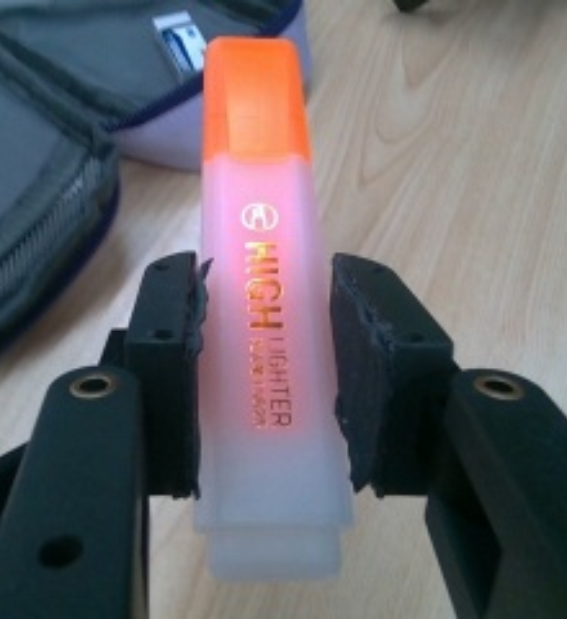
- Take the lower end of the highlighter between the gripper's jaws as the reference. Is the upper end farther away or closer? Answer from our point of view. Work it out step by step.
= Ends: upper x=249, y=37; lower x=282, y=578
Axis, lower to upper (right, down, forward): x=-0.07, y=-0.90, z=0.44
Result: Farther away.
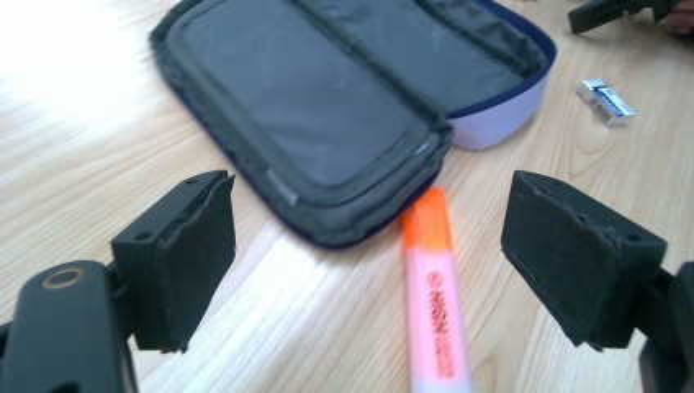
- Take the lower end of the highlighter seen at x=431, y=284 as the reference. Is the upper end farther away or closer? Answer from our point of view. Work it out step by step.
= Ends: upper x=422, y=188; lower x=442, y=392
Axis, lower to upper (right, down, forward): x=0.04, y=-0.82, z=0.57
Result: Farther away.
